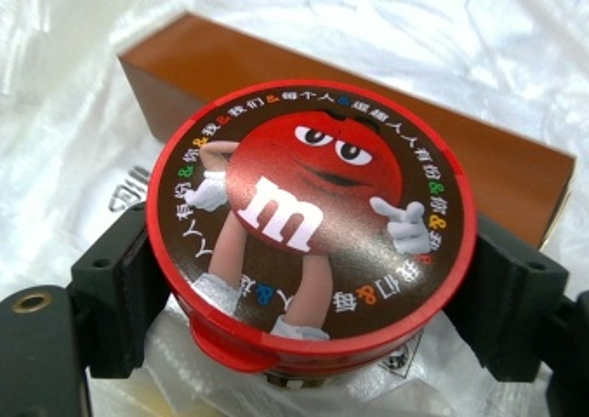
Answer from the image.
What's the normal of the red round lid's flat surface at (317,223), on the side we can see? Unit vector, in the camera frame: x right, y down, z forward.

[0.07, -0.52, -0.85]

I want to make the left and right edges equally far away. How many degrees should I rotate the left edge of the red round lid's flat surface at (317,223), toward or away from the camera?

Turn it away from the camera by 8°

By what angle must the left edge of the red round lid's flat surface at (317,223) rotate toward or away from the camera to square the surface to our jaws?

Turn it toward the camera by 1°

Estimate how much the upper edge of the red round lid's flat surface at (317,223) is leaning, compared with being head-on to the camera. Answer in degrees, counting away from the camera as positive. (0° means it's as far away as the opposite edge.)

29

